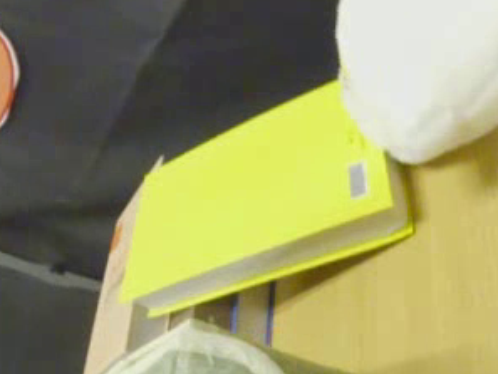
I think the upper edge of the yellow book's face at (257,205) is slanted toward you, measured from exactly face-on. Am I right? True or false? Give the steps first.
Normal (right, down, forward): (-0.58, -0.53, -0.61)
Result: false

